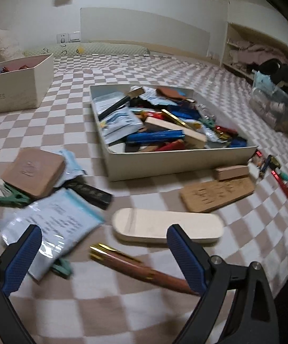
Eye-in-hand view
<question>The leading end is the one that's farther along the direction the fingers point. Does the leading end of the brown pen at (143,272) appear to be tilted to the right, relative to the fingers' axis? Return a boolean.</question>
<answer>False</answer>
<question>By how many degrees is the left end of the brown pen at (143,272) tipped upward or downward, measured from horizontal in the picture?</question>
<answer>22 degrees up.</answer>
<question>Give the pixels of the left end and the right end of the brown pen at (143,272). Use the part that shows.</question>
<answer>(89,247) and (198,291)</answer>
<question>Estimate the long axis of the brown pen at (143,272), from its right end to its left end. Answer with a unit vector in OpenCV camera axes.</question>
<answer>(-0.93, -0.36, 0.08)</answer>
